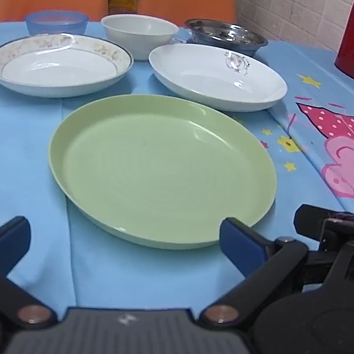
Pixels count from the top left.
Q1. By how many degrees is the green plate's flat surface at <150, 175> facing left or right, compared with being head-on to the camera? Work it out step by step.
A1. Normal (right, down, forward): [0.19, -0.74, -0.65]
Result: 12 degrees right

